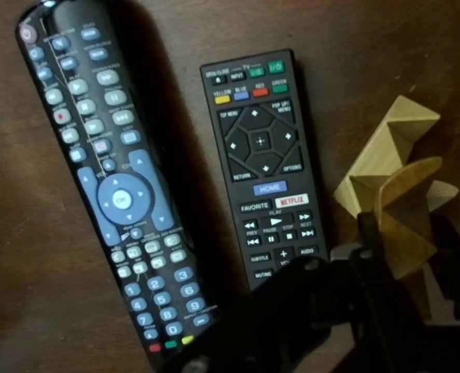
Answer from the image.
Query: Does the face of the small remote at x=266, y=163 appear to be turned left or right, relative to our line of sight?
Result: left
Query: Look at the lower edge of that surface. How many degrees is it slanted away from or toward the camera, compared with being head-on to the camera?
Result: away by 6°
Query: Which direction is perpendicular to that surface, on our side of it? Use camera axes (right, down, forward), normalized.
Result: [-0.31, 0.16, -0.94]
